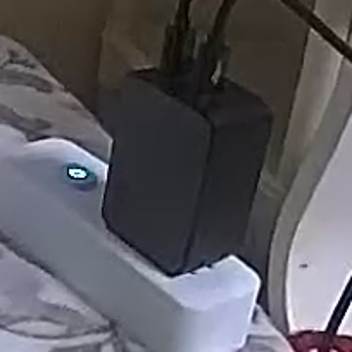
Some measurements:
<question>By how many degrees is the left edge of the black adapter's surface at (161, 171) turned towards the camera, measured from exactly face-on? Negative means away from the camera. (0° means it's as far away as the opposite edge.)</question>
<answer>-40</answer>
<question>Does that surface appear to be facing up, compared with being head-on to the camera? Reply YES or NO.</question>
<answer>NO</answer>
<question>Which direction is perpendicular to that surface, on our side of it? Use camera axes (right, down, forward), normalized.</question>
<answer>[-0.61, 0.25, -0.75]</answer>
